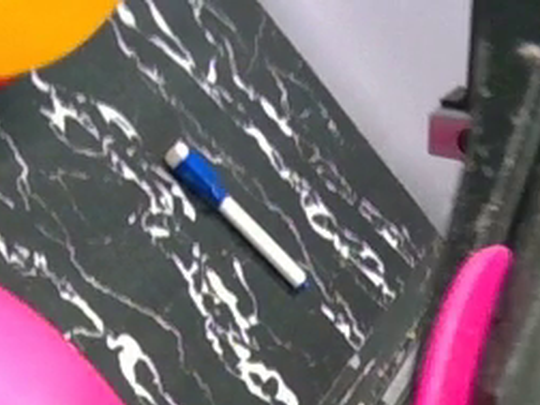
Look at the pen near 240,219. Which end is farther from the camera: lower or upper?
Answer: Lower
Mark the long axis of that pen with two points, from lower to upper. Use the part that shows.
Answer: 305,287 and 171,148
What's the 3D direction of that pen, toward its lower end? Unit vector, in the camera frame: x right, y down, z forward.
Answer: [0.69, 0.71, 0.16]
